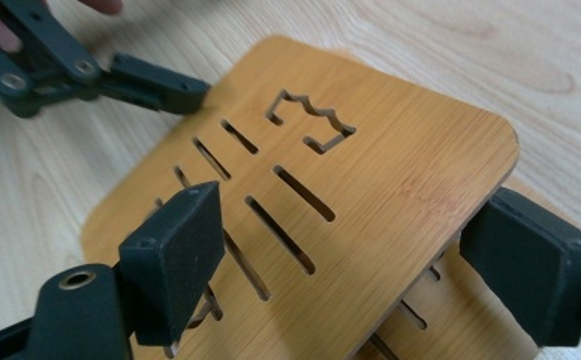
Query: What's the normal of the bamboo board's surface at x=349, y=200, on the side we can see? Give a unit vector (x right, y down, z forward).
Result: x=-0.47, y=-0.41, z=-0.78
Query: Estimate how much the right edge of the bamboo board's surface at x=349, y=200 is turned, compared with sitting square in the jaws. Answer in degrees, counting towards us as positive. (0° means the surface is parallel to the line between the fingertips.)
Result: 25
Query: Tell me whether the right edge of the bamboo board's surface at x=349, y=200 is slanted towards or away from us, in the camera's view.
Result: towards us
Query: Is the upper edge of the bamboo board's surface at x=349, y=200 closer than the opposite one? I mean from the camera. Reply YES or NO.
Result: NO
